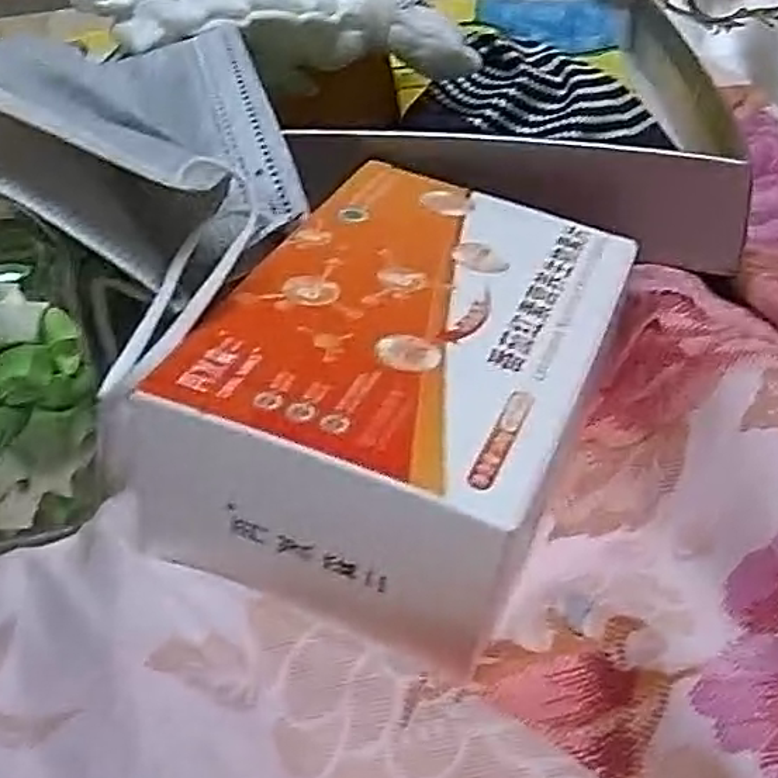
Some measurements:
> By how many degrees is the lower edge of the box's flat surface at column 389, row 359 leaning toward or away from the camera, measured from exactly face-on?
toward by 55°
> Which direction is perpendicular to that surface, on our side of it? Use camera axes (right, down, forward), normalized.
[0.11, -0.80, -0.59]
